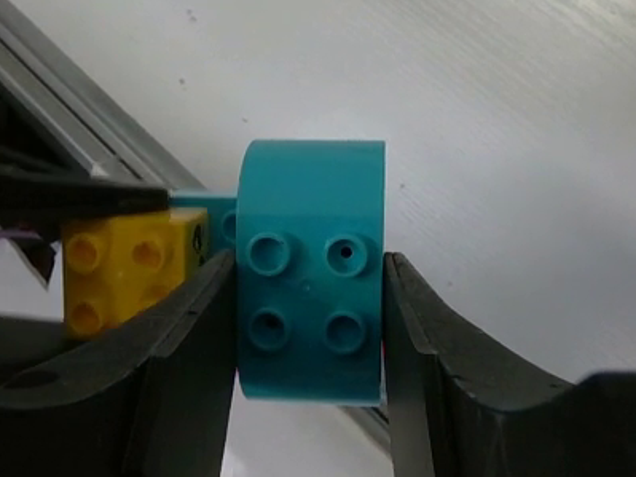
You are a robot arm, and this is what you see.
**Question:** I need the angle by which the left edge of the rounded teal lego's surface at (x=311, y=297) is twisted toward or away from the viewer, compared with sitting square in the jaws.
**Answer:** 4° away.

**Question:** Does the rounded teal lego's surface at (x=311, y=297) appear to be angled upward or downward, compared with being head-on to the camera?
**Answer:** Down.

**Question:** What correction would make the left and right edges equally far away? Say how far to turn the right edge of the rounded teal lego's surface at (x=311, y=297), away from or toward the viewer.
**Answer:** Turn it 7° away from the viewer.

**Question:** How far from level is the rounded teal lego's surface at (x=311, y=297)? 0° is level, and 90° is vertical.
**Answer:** 24°.

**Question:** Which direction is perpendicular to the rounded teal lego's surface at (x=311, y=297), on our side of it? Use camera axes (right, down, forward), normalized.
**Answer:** (-0.10, 0.20, -0.98)

